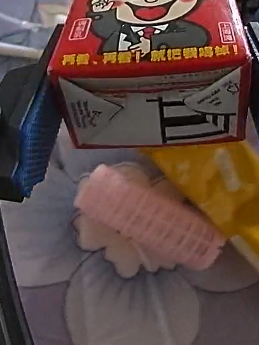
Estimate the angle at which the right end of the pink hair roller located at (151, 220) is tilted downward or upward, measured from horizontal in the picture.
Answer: 30° down.
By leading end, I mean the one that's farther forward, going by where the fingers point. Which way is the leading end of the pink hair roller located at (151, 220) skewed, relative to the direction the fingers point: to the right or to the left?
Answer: Left.
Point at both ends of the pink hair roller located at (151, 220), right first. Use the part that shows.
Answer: (218, 255) and (86, 179)
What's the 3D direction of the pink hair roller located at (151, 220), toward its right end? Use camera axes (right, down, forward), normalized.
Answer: x=0.83, y=0.55, z=-0.01
